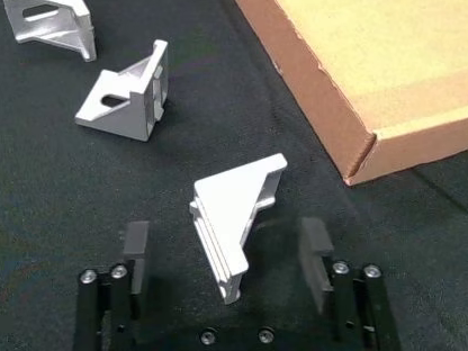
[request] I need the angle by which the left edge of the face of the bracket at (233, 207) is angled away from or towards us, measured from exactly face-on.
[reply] 5° towards.
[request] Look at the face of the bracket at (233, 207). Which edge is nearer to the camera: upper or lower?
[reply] Lower.
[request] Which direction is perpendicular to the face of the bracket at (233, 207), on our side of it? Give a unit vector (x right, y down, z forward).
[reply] x=0.08, y=-0.53, z=-0.84
